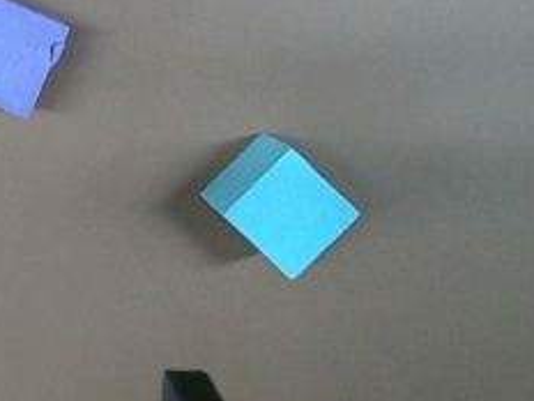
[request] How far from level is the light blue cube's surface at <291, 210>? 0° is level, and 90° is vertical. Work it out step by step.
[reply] Normal (right, down, forward): (0.28, 0.22, -0.93)
Up: (0.29, 0.23, -0.93)
Result: 1 degree
